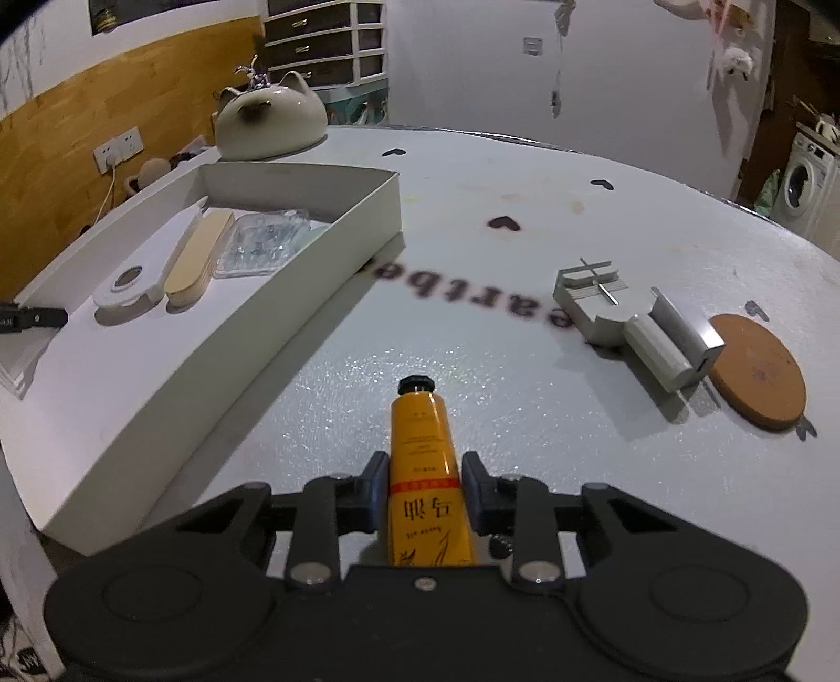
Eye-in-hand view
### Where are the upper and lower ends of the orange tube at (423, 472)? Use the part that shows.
(415, 375) and (432, 569)

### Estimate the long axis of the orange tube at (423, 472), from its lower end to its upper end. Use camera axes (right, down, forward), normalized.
(-0.06, -0.61, 0.79)

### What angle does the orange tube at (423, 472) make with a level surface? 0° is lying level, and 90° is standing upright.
8°.

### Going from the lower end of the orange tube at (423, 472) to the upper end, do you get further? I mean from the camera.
Yep.

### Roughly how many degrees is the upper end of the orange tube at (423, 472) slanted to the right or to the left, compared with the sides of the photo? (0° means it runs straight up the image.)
5° left.

